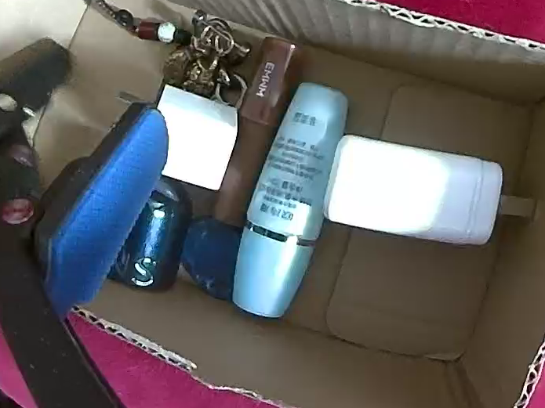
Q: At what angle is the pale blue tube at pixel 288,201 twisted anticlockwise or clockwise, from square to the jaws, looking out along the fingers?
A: 19 degrees clockwise
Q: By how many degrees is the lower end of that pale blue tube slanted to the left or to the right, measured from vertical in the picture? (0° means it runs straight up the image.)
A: 17 degrees left
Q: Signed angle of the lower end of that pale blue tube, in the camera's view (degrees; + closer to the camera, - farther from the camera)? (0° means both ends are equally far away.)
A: -6
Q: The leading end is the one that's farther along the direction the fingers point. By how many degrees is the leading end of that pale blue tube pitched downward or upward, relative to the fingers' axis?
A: 51 degrees up
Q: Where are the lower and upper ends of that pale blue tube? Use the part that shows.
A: 254,314 and 323,86
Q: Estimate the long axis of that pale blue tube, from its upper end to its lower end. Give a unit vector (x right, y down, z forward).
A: x=-0.29, y=0.95, z=0.12
